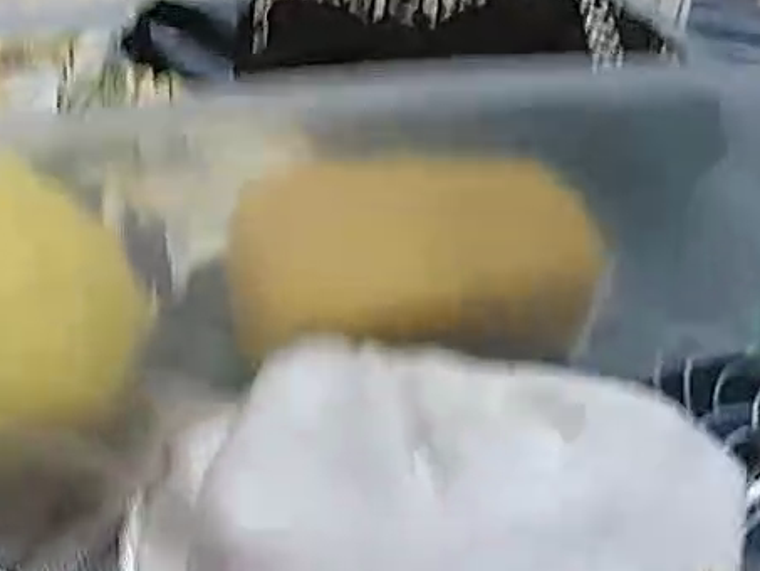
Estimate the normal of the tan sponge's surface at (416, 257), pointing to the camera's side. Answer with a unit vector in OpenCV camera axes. (0.40, 0.68, -0.61)
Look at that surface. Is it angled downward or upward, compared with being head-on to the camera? downward
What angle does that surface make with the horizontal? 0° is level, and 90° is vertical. 87°
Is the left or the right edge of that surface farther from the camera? the right edge
